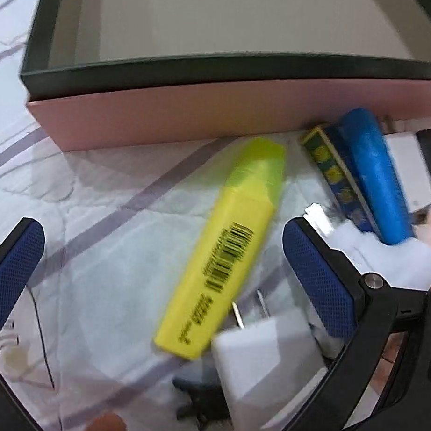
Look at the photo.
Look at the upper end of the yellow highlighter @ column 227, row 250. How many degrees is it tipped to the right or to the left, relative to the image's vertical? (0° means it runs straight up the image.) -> 25 deg right
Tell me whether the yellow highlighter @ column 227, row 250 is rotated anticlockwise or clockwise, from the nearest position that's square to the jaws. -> Clockwise
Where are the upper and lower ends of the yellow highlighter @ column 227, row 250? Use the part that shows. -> column 272, row 140 and column 170, row 354
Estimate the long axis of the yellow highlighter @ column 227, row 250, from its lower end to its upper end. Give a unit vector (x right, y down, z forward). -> [0.41, -0.89, 0.21]
